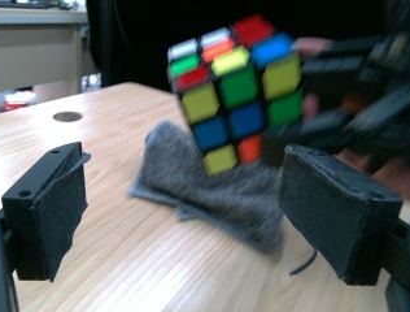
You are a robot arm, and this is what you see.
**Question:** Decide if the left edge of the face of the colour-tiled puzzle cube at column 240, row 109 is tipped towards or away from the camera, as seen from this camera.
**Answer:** towards the camera

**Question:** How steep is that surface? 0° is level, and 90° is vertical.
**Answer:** 86°

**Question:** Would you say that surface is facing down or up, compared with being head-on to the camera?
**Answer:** down

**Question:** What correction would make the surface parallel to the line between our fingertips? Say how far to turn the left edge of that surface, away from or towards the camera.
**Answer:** turn it 1° towards the camera

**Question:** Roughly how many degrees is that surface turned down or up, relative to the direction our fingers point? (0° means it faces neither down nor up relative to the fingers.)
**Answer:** 16° down

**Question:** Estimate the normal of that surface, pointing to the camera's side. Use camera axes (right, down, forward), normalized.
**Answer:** x=0.13, y=0.55, z=-0.82

